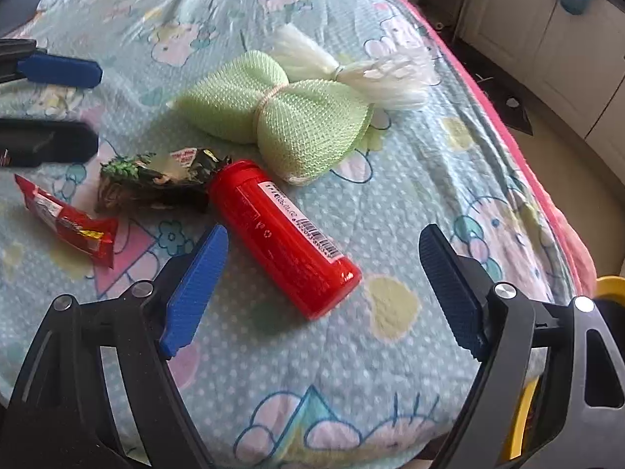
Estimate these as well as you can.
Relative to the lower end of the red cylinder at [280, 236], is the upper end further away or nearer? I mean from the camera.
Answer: Further away
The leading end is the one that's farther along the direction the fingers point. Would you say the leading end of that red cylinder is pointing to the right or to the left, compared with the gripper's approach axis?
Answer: Left
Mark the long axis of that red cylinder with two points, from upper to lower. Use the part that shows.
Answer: [222, 170] and [341, 299]
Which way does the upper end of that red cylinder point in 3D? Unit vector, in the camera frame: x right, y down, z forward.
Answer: [-0.67, -0.68, 0.28]
